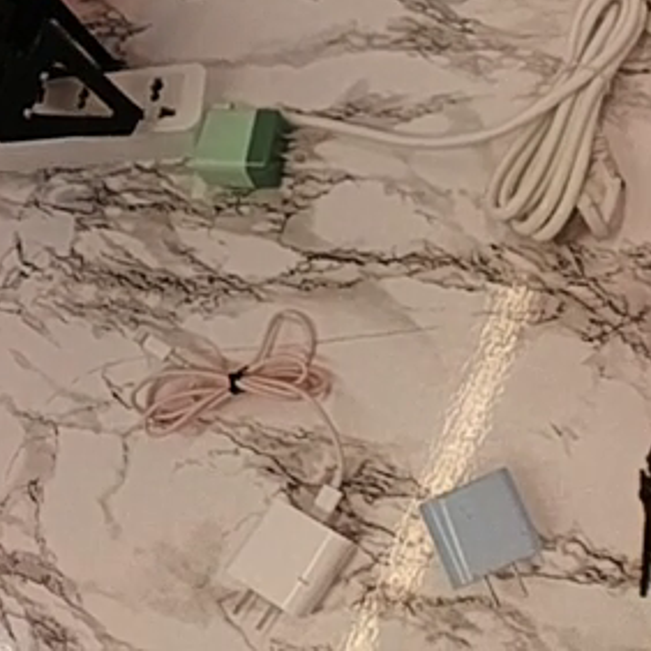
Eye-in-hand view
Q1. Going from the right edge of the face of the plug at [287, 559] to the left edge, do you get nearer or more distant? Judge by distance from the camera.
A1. more distant

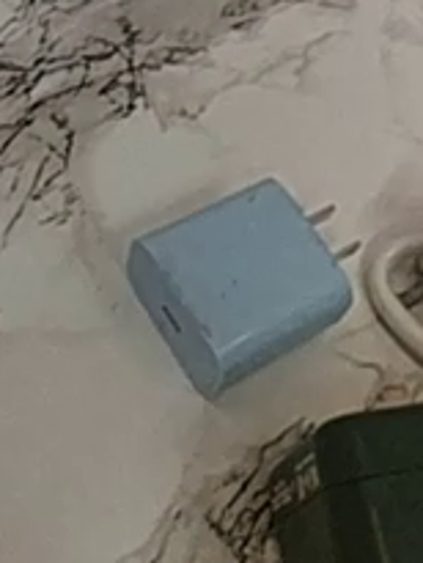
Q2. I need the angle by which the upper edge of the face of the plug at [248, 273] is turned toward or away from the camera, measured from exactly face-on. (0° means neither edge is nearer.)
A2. away from the camera by 24°

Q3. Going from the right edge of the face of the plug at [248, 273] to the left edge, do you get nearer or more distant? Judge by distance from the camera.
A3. nearer

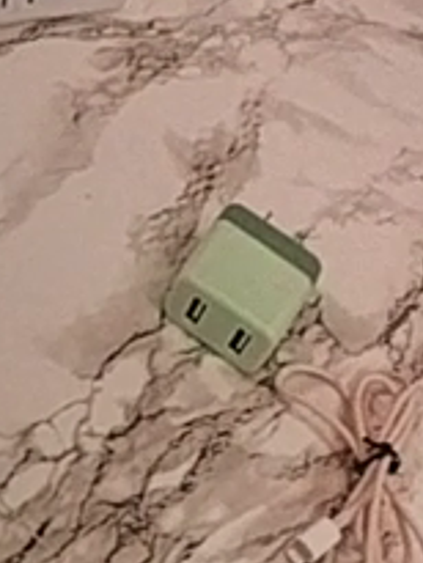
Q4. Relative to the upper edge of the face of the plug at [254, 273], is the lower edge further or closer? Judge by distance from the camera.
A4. closer

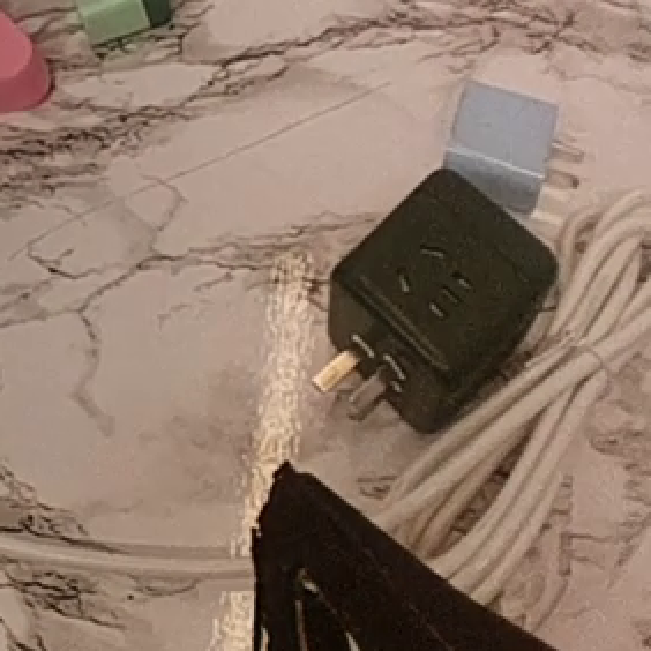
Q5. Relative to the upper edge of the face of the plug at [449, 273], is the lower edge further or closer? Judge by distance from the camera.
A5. closer

